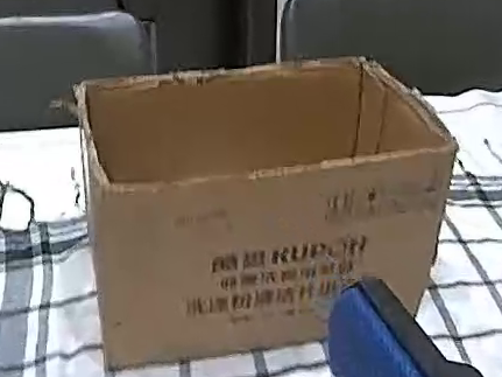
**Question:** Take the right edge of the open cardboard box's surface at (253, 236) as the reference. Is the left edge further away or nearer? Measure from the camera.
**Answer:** Nearer.

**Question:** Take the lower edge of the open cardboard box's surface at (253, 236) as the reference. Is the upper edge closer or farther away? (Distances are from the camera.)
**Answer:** Closer.

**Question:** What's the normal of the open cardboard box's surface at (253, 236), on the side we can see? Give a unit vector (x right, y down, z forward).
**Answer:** (0.27, 0.54, -0.80)

